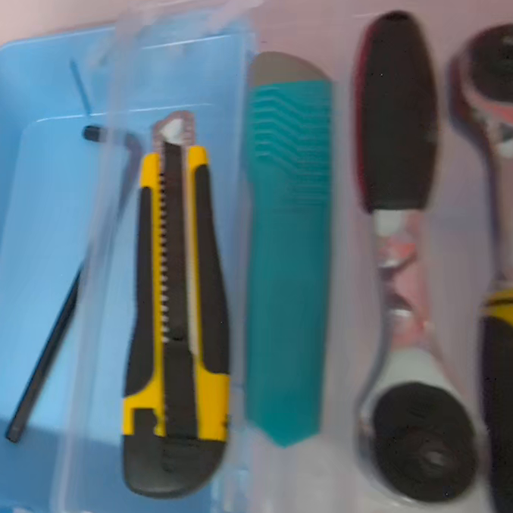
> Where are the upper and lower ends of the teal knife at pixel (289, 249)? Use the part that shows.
(291, 48) and (287, 446)
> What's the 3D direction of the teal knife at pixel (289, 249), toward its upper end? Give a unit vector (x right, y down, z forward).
[0.02, -0.94, 0.34]
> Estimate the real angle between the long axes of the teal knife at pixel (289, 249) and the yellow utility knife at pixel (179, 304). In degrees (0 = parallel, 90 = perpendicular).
7 degrees
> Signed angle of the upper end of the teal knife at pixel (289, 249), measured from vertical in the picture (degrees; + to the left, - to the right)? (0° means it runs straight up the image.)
-1
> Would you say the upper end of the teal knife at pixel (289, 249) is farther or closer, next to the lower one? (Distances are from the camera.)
farther
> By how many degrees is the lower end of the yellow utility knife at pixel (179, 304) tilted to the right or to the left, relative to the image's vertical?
0 degrees
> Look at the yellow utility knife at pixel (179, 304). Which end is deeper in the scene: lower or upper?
upper
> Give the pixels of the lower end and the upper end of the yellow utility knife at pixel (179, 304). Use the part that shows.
(179, 503) and (178, 111)
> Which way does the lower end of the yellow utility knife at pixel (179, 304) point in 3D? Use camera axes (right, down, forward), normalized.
[0.06, 0.91, -0.41]
